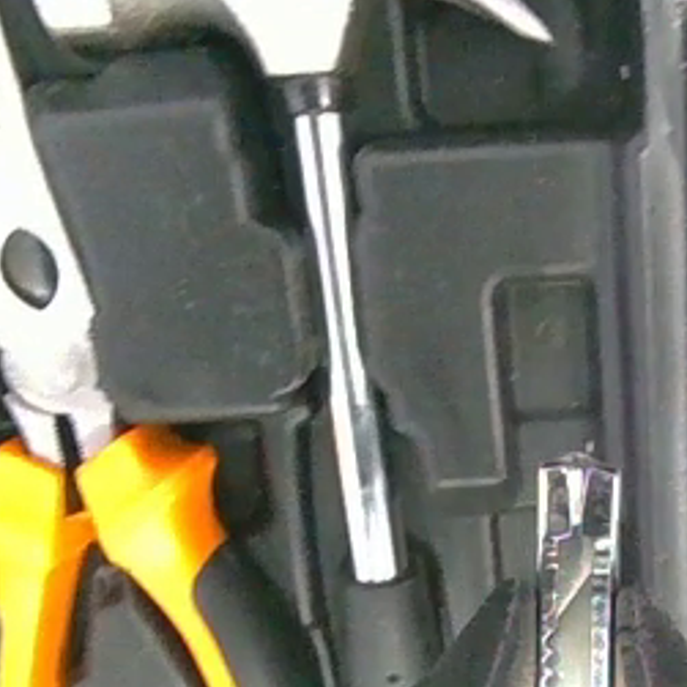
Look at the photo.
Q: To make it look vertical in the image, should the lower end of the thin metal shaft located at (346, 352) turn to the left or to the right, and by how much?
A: Turn it left by 7°.
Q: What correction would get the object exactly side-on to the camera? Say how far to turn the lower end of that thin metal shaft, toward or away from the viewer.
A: Turn it toward the viewer by 16°.
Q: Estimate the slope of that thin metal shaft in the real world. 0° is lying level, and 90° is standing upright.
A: 4°.
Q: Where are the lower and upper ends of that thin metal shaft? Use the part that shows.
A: (376, 583) and (315, 108)
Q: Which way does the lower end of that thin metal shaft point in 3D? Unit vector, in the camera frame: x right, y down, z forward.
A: [0.11, 0.96, 0.26]
